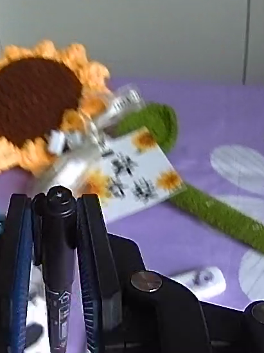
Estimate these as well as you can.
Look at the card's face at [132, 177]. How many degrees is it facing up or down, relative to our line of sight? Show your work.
Normal (right, down, forward): (-0.06, -0.58, -0.81)
Result: up by 35 deg
